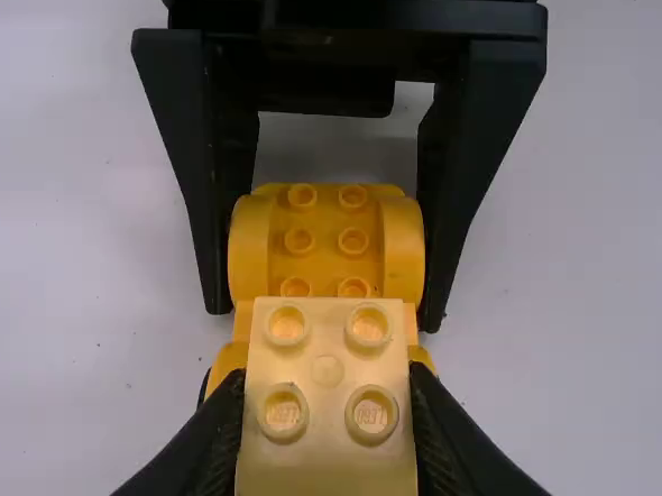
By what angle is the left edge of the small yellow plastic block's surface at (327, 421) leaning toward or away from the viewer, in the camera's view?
Away from the viewer by 2 deg
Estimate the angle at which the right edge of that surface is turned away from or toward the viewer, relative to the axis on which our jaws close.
Toward the viewer by 2 deg
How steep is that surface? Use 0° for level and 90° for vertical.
6 deg
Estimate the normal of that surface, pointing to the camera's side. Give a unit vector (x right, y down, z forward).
(-0.02, -0.38, -0.93)
